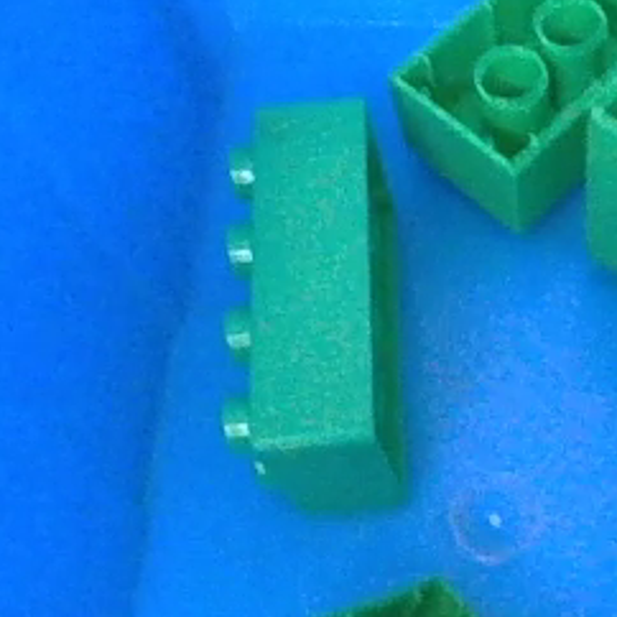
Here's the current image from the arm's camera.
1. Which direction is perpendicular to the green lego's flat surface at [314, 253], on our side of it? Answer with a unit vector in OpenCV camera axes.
[-0.21, -0.53, -0.82]
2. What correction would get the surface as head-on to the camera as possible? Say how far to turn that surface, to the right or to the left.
Turn it 14 deg right.
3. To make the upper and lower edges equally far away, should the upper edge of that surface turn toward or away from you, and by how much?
Turn it 36 deg toward me.
